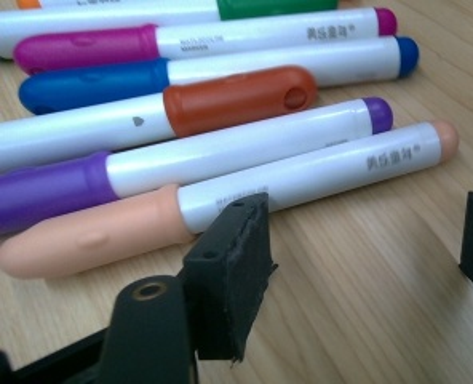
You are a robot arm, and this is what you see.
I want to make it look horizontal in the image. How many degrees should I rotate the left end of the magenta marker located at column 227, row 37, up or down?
Turn it 6° up.
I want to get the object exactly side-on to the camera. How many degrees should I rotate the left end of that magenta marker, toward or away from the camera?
Turn it 5° toward the camera.
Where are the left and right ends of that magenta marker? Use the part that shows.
column 14, row 57 and column 395, row 20
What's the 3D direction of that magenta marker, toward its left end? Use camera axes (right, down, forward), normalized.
[-0.98, 0.17, 0.13]
